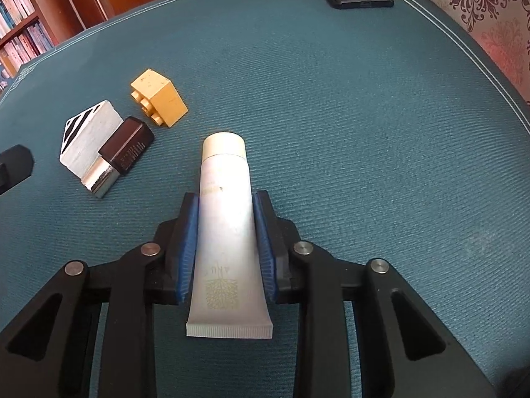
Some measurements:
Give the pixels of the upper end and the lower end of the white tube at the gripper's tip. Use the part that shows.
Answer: x=223, y=132 and x=228, y=341
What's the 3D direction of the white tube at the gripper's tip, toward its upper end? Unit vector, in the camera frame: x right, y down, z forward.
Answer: (-0.12, -0.83, 0.55)
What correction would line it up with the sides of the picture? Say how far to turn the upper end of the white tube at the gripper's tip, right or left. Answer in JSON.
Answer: {"turn": "right", "degrees": 1}
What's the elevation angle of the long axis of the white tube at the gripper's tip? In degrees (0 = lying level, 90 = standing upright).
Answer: 8°.
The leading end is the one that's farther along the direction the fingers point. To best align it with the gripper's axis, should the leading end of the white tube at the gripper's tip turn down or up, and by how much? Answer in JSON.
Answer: {"turn": "down", "degrees": 27}
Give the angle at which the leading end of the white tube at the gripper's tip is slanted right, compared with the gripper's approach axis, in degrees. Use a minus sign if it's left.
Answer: -1
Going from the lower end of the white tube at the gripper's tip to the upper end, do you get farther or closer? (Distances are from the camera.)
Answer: Farther.
